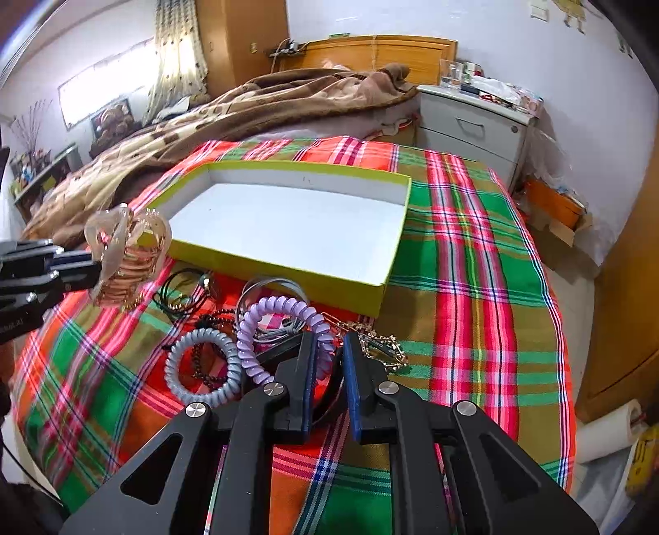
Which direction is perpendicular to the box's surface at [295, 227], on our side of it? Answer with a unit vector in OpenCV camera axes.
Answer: x=-0.05, y=-0.68, z=-0.73
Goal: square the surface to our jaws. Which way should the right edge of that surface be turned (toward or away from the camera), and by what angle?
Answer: Turn it 3° away from the camera.
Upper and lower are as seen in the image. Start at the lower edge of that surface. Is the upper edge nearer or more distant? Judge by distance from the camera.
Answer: More distant.
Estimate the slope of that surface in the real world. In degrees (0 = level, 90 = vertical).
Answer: 1°.
